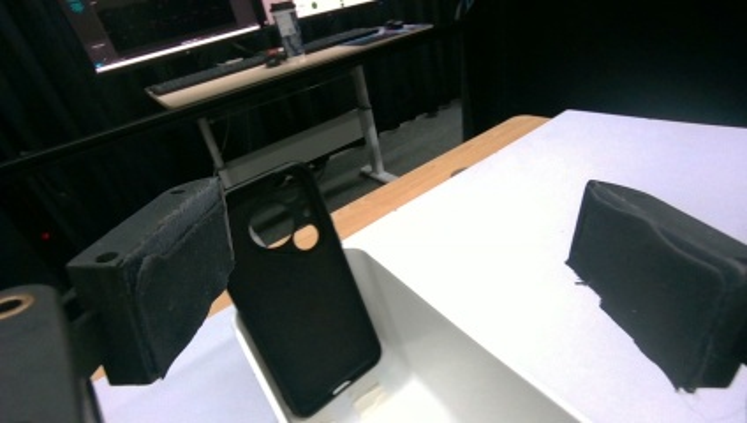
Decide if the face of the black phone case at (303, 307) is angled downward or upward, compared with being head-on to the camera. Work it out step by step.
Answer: Normal (right, down, forward): (0.52, 0.12, -0.85)
Result: down
